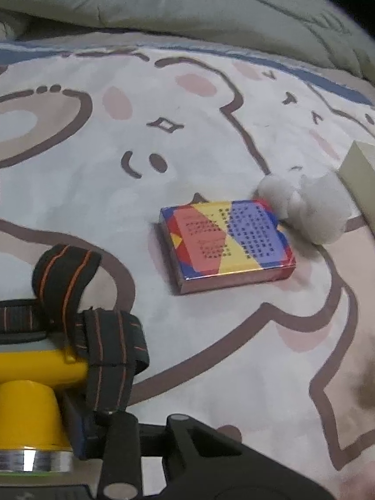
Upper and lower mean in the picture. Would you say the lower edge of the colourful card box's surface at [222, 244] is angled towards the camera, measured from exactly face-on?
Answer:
Yep.
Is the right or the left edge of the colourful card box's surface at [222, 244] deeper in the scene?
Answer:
Right.
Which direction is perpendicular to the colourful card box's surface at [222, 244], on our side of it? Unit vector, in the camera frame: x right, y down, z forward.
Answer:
x=0.17, y=-0.56, z=-0.81
